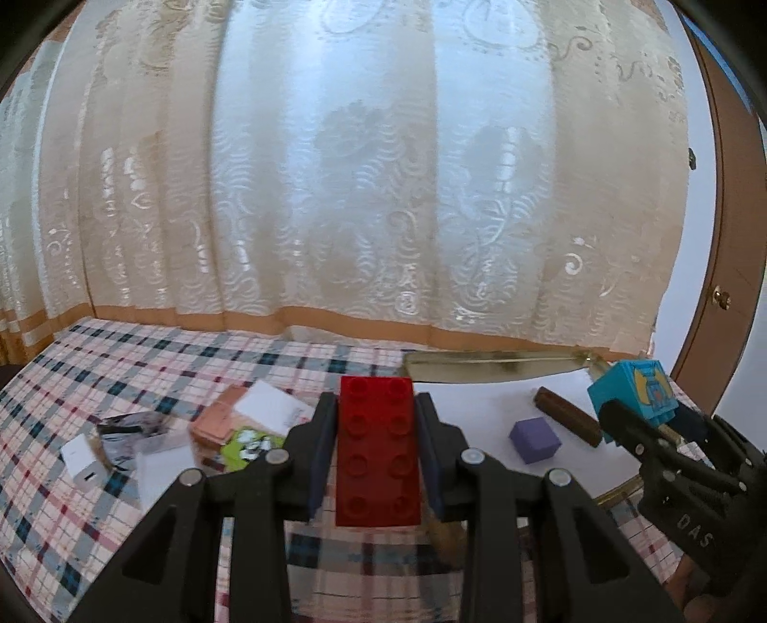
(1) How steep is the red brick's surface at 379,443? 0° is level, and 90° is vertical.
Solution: 23 degrees.
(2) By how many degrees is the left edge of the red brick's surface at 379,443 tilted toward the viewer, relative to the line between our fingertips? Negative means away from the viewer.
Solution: 1
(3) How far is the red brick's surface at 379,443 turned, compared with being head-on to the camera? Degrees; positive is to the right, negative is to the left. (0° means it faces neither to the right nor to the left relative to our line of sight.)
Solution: 3
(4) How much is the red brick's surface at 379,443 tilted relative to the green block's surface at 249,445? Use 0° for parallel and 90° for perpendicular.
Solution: 23 degrees.
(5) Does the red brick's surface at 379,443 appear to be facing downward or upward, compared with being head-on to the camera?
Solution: Up.
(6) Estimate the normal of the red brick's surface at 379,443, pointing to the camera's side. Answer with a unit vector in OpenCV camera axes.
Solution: [0.06, -0.68, -0.73]
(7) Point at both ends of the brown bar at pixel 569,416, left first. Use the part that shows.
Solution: 536,392 and 602,440
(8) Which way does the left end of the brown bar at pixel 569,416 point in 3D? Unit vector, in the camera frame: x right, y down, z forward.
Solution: [-0.57, -0.41, 0.71]
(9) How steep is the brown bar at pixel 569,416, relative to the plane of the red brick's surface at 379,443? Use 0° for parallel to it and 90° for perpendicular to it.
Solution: 16 degrees.
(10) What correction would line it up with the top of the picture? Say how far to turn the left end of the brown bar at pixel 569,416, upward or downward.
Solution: Turn it down by 36 degrees.
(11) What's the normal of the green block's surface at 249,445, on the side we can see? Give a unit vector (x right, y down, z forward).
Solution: [0.10, -0.90, -0.42]
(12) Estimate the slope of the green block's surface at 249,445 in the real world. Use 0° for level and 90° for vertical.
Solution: 0 degrees.
